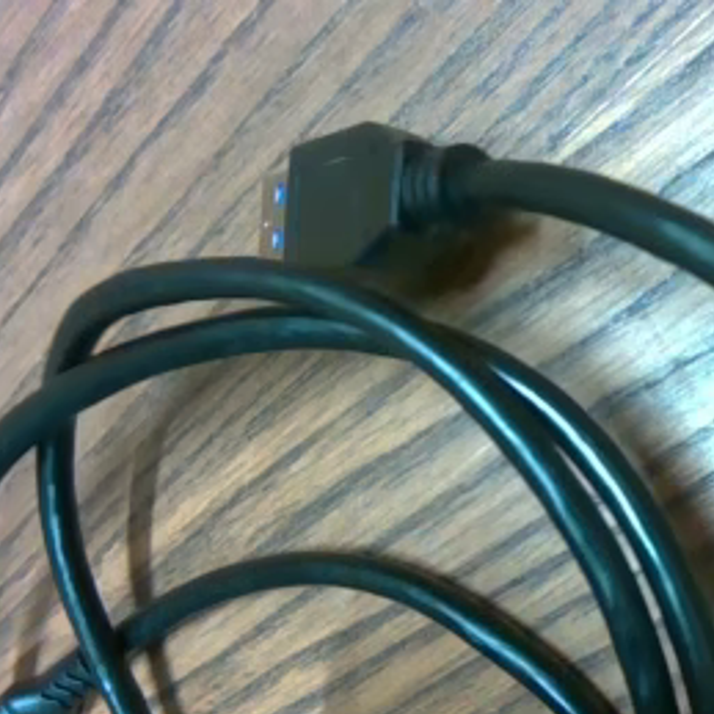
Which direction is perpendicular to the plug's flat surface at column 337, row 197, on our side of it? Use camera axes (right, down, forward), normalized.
[-0.66, -0.05, -0.75]
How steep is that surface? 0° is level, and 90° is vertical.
7°
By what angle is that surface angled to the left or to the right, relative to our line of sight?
left by 43°
